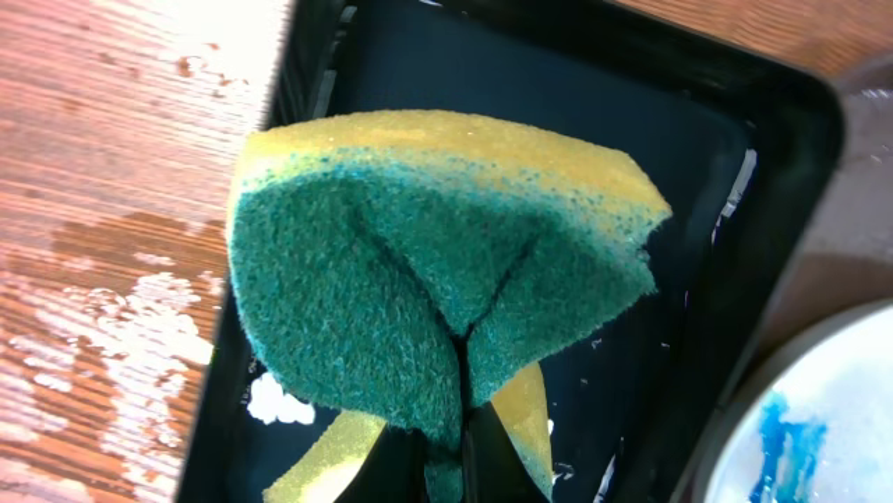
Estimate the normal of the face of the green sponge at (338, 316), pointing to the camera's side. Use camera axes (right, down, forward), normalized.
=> (0.08, 0.26, -0.96)
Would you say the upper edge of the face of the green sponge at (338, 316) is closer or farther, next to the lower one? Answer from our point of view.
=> closer
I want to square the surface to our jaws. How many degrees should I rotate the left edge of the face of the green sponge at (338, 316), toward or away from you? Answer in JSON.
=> {"turn": "away", "degrees": 5}
